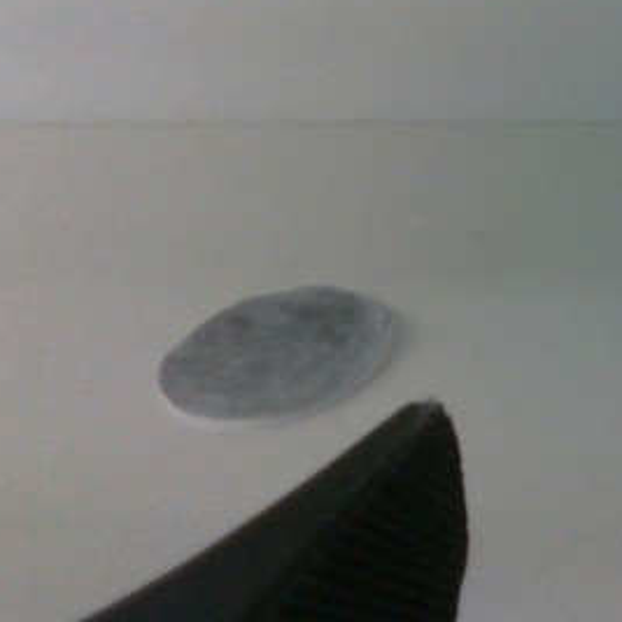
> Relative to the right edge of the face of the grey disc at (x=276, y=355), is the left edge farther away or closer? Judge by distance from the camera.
Farther away.
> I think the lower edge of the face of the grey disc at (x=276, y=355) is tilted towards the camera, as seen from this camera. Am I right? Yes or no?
Yes.
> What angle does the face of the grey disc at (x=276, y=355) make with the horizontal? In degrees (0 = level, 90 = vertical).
1 degree.
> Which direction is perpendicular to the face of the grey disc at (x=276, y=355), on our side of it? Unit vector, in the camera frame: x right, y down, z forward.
[-0.19, -0.85, -0.49]
